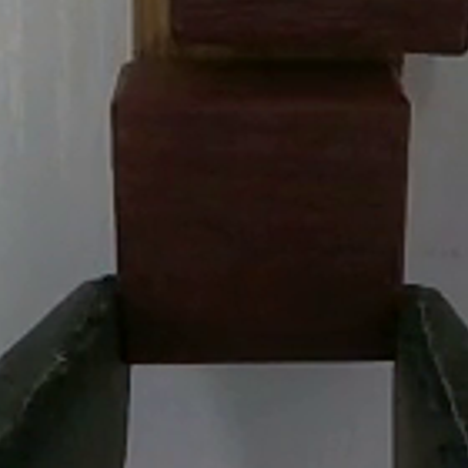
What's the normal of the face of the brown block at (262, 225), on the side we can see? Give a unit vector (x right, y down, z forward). [-0.02, 0.37, -0.93]
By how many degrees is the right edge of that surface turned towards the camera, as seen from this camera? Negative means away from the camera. 0
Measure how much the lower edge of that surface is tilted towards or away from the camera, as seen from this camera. 21° away from the camera
